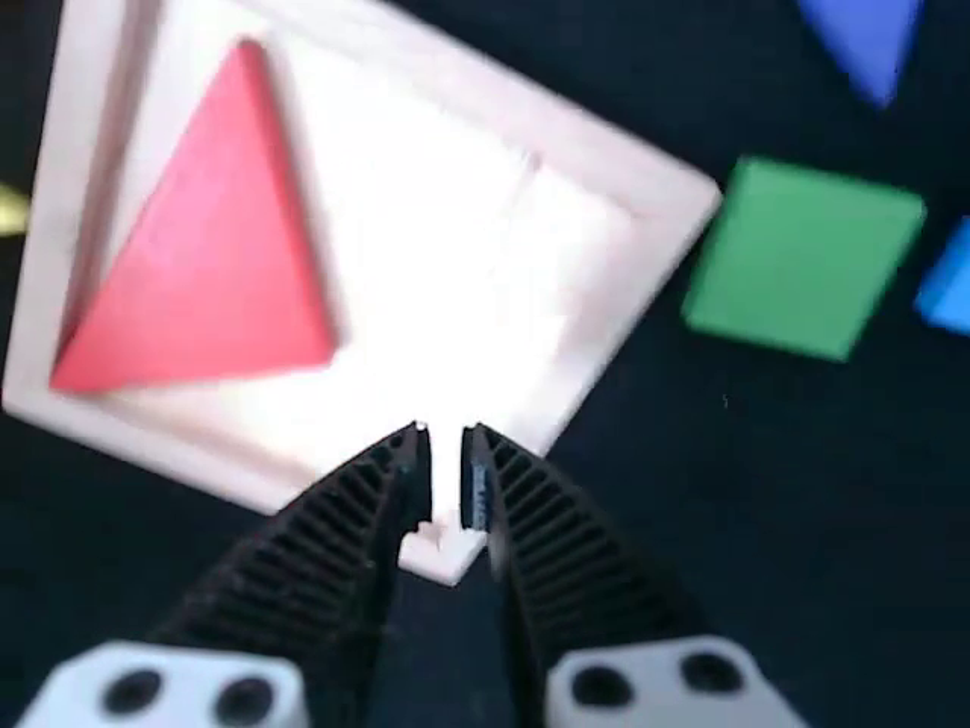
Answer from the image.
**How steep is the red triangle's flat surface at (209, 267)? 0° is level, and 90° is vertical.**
1 degree

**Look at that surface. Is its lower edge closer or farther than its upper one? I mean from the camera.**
farther

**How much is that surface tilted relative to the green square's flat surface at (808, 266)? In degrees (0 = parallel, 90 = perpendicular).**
2 degrees

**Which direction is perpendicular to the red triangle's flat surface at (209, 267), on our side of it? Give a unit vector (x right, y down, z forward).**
(-0.03, 0.46, -0.89)

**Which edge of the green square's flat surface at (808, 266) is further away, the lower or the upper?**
lower

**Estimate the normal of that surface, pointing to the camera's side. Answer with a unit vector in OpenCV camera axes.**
(-0.05, 0.49, -0.87)

